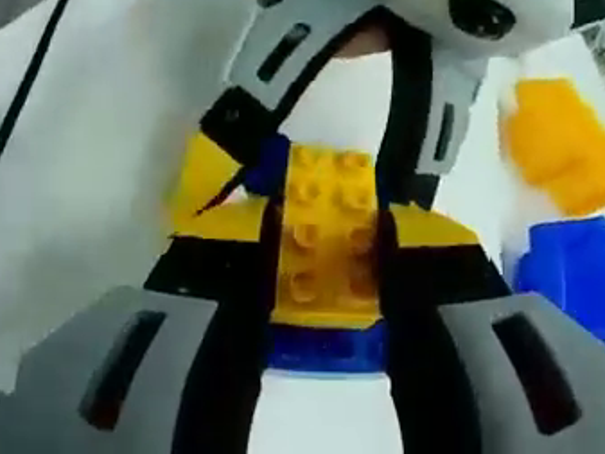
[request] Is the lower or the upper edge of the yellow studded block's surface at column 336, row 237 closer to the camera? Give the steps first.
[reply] Normal (right, down, forward): [0.13, -0.47, -0.87]
Result: The lower edge
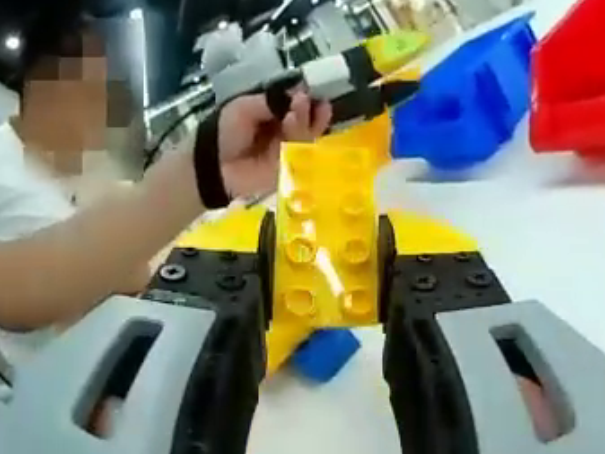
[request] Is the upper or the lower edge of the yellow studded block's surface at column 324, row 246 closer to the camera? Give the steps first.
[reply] Normal (right, down, forward): [-0.06, -0.40, -0.91]
Result: The lower edge
